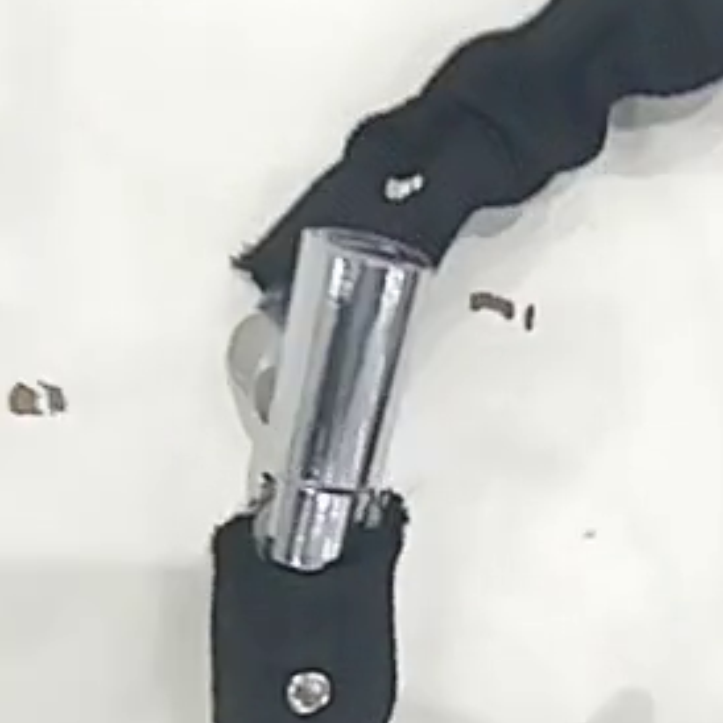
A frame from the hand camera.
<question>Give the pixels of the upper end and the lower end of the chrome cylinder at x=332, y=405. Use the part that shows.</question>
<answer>x=364, y=234 and x=300, y=570</answer>
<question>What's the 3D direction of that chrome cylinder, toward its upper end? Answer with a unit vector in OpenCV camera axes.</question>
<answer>(0.20, -0.98, -0.07)</answer>
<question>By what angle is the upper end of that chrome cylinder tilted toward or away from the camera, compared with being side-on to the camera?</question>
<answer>6 deg toward</answer>
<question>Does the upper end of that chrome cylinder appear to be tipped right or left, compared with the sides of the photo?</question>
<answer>right</answer>
